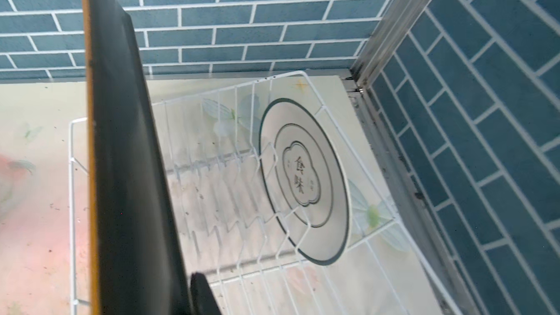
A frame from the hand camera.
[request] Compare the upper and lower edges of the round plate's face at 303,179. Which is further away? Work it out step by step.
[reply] Normal (right, down, forward): x=-0.85, y=0.19, z=-0.49
Result: the lower edge
